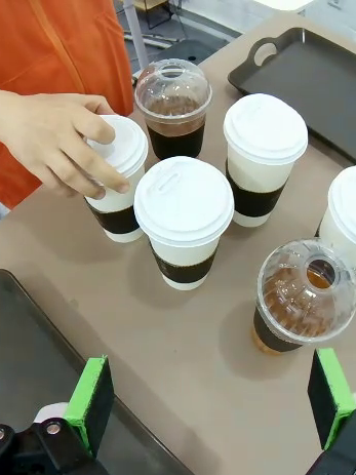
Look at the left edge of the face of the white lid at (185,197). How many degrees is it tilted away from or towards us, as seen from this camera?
towards by 2°

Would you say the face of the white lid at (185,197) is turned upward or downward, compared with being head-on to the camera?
up

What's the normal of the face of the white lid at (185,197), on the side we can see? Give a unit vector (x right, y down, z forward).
[0.02, -0.41, -0.91]

